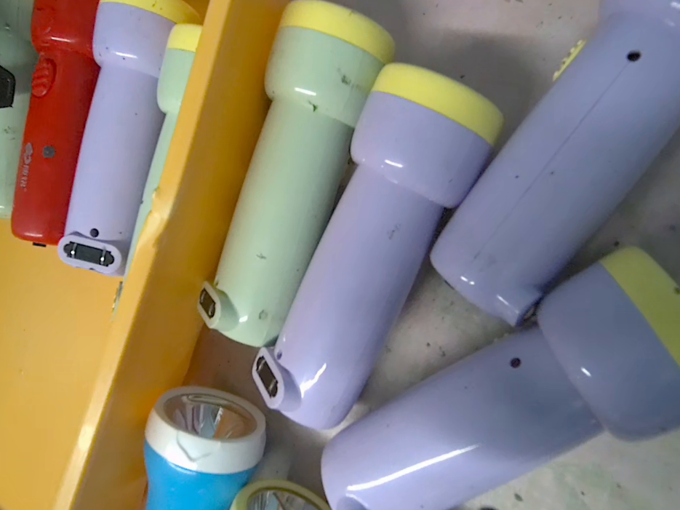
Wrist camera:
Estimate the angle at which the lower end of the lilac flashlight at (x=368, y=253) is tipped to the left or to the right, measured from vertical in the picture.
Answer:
25 degrees to the left
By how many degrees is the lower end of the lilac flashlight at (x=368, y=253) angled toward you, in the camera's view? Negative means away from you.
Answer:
-9
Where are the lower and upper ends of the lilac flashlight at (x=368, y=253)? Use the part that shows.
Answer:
(x=291, y=420) and (x=448, y=78)
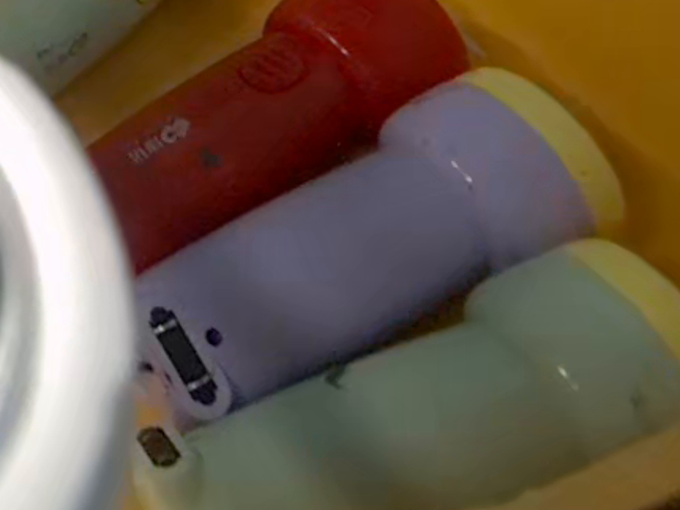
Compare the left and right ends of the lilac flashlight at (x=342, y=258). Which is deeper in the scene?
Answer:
the right end
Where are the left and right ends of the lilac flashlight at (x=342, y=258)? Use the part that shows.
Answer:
(x=131, y=378) and (x=577, y=122)
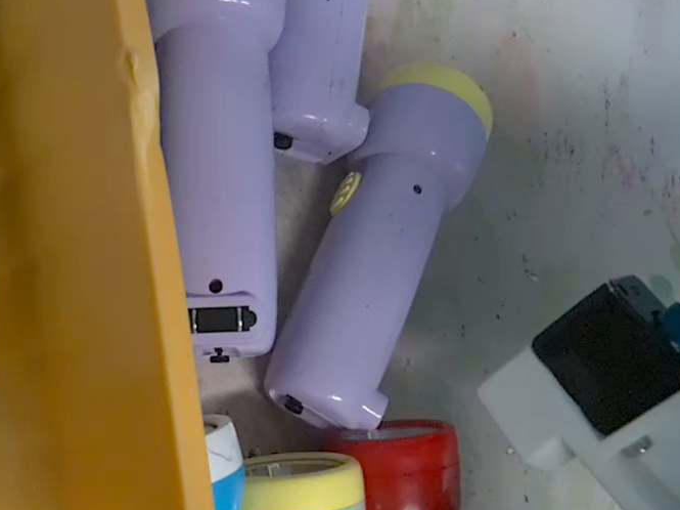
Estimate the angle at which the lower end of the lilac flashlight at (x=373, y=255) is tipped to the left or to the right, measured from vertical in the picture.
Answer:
24 degrees to the left
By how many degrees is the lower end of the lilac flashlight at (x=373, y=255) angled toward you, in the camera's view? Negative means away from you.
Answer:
29
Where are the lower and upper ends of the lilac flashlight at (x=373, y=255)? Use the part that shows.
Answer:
(x=301, y=418) and (x=455, y=70)
